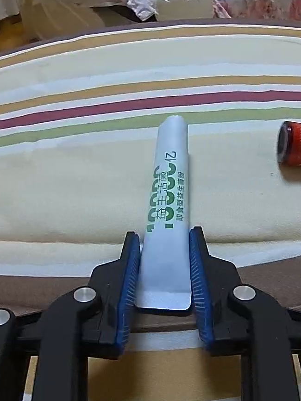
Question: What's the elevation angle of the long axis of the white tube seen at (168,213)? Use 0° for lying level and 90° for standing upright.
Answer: 3 degrees

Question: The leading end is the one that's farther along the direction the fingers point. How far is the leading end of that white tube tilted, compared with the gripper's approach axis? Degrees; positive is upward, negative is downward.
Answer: 40

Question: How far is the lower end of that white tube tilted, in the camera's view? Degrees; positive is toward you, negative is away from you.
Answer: 29

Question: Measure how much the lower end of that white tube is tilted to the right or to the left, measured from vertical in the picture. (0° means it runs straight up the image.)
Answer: 3 degrees to the left

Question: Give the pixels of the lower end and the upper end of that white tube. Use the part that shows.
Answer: (163,309) and (173,116)

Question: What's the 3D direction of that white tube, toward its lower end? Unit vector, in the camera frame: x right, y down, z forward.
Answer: x=-0.08, y=0.88, z=-0.47

